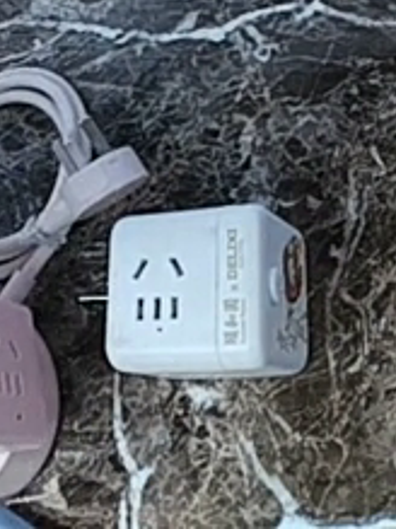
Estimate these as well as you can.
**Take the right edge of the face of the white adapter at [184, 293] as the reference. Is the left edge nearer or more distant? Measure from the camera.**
more distant

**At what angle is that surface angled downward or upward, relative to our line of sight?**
upward by 11°

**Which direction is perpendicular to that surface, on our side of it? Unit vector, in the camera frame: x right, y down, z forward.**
x=-0.41, y=-0.20, z=-0.89

